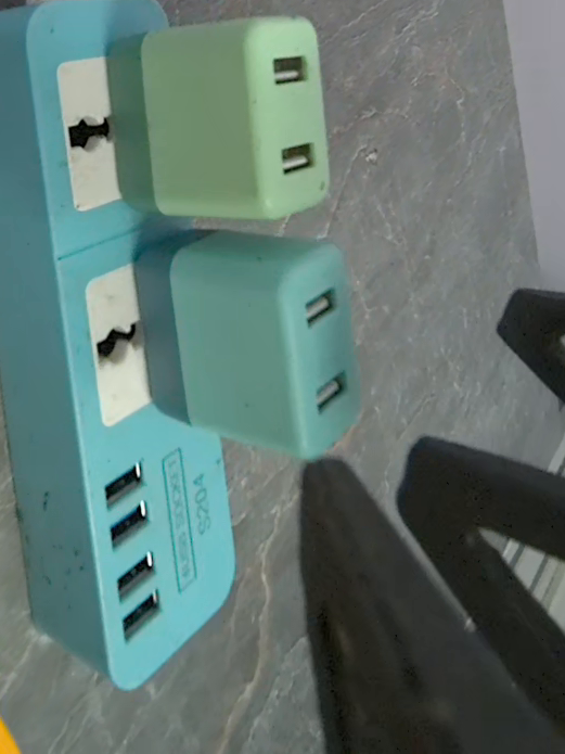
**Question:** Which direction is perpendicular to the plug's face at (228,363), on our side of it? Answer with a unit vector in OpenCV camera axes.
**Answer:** (-0.54, 0.39, -0.75)

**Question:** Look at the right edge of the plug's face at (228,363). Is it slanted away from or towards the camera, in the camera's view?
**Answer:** towards the camera

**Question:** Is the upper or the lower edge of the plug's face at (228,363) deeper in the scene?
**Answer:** the lower edge

